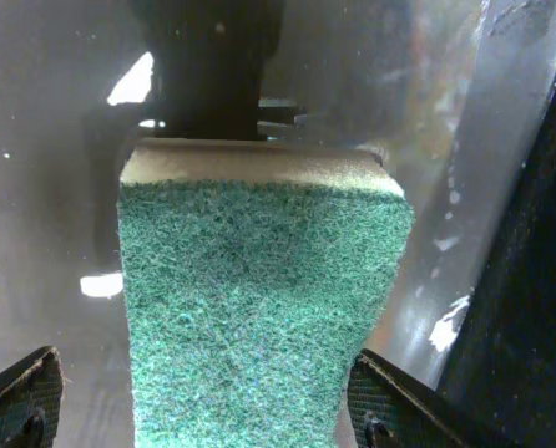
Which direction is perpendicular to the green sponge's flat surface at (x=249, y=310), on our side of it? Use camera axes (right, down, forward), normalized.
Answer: x=0.16, y=0.46, z=-0.87
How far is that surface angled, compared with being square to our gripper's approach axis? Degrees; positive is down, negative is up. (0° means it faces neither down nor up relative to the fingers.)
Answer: 3
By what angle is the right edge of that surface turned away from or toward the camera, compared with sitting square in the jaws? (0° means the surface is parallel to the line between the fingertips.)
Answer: 0°
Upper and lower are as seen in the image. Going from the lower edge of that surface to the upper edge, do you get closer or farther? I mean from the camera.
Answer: closer
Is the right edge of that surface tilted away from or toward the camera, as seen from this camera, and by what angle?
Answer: 7° away from the camera
